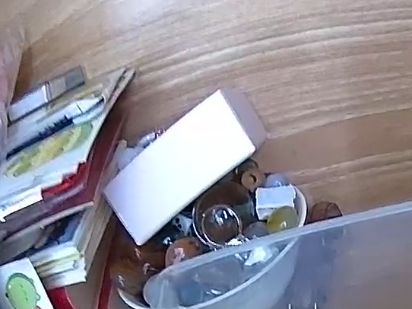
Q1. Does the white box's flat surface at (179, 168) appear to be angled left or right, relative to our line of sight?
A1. Left.

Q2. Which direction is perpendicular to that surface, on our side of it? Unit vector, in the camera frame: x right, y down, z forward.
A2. [-0.17, 0.18, -0.97]

